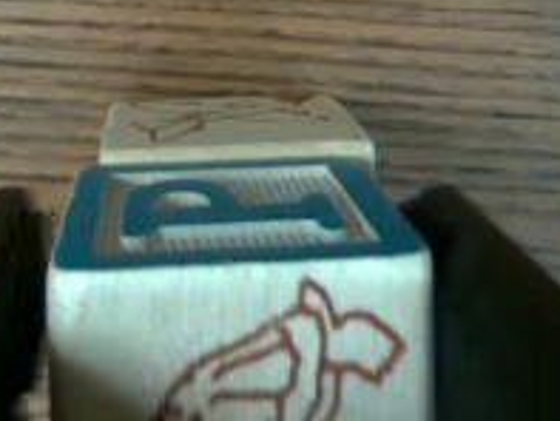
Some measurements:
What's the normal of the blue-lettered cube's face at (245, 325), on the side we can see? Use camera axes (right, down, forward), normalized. x=0.13, y=0.27, z=-0.95
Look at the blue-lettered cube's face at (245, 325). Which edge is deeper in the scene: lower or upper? The lower edge.
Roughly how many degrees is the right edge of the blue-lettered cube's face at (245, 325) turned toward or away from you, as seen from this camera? 6° away from me.
